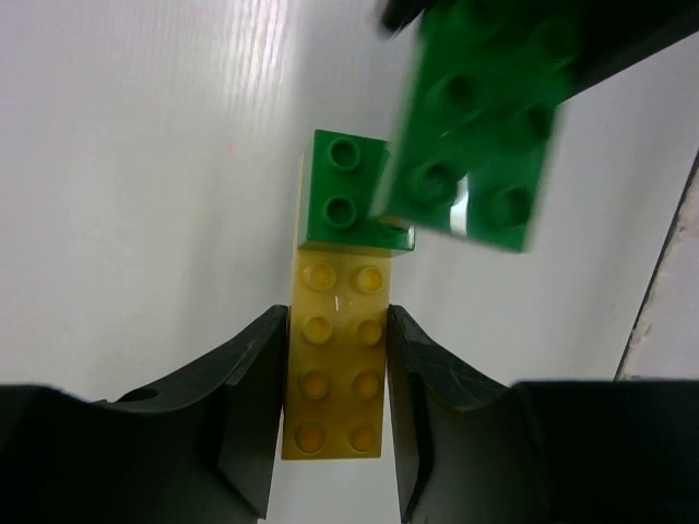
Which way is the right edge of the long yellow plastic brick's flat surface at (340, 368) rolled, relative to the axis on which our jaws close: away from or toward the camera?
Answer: Away
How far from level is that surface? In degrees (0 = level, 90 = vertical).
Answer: 18°
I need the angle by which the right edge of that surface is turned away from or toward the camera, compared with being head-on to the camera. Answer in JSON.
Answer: {"direction": "away", "degrees": 7}
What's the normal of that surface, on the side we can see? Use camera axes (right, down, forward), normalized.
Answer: (0.15, -0.04, -0.99)
